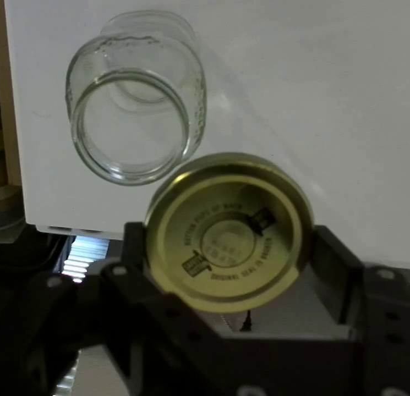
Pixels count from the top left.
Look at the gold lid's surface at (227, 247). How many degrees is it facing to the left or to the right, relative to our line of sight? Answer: right by 11 degrees
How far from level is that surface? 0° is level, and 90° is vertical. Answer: 25 degrees
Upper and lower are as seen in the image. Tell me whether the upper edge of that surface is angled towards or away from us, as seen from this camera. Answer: towards
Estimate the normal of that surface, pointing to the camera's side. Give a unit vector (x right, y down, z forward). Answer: x=0.13, y=0.13, z=-0.98
